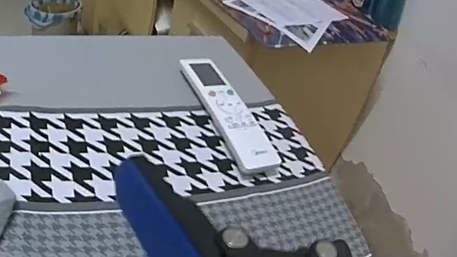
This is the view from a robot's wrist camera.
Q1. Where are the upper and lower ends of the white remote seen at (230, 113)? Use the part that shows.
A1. (188, 54) and (267, 175)

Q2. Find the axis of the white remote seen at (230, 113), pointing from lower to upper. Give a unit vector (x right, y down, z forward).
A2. x=-0.45, y=-0.66, z=0.61

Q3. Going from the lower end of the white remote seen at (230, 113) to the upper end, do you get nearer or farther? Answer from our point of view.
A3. farther

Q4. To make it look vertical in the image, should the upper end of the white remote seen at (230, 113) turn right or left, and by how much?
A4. turn it 33° right

